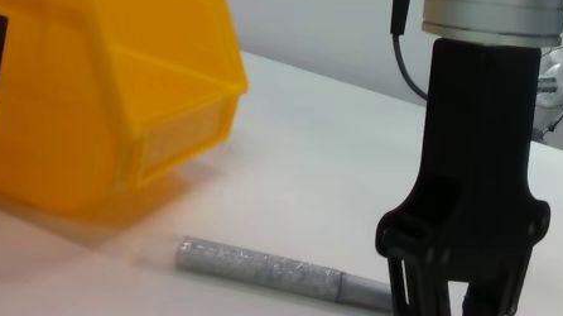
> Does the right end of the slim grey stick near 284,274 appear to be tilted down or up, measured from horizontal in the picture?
down
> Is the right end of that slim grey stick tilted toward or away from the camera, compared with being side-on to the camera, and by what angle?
away from the camera by 3 degrees
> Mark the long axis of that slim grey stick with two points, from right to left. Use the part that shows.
393,299 and 176,251
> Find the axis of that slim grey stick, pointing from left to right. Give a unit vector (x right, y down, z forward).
x=0.98, y=0.22, z=0.01
